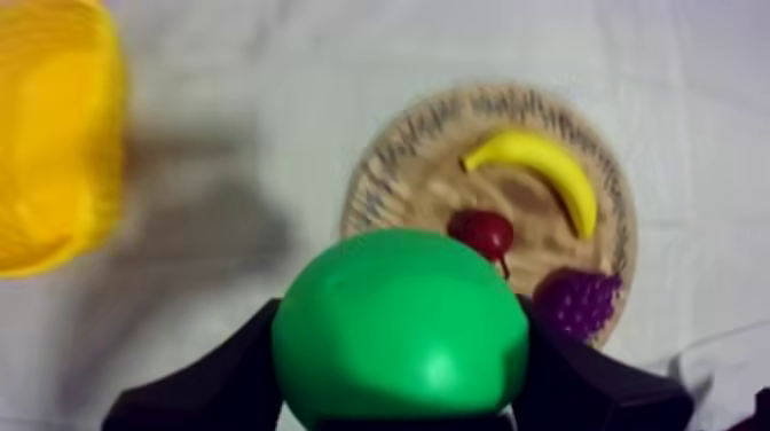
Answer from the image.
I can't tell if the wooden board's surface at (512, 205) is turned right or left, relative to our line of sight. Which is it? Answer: right
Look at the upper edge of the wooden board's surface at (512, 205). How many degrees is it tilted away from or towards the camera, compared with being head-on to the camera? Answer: towards the camera by 3 degrees
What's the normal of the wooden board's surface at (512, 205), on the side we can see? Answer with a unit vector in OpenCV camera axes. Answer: [0.11, 0.07, -0.99]
